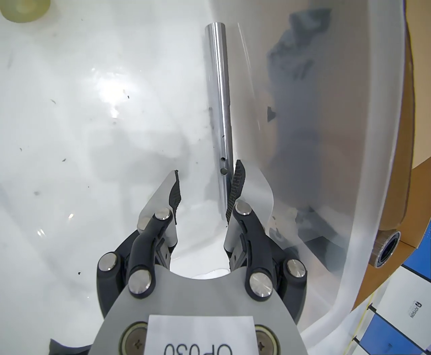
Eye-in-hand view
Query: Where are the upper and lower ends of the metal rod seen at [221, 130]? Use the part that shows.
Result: [213, 22] and [226, 215]
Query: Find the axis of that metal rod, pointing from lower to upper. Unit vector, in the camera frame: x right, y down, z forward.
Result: x=-0.07, y=-0.94, z=-0.33
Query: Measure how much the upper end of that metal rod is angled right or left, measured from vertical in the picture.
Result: left by 4°
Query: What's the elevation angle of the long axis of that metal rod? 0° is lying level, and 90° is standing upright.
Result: 0°
